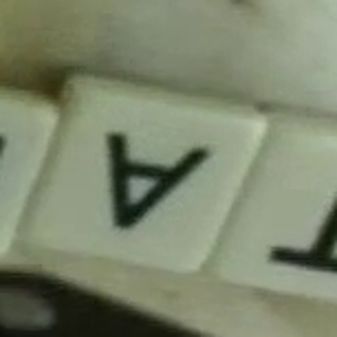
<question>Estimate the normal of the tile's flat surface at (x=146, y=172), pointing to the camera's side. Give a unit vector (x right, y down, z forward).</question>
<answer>x=0.30, y=0.48, z=-0.83</answer>
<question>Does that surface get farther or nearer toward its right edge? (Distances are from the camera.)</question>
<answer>Farther</answer>
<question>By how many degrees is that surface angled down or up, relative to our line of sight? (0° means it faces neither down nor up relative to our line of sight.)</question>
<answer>Down by 30 degrees</answer>
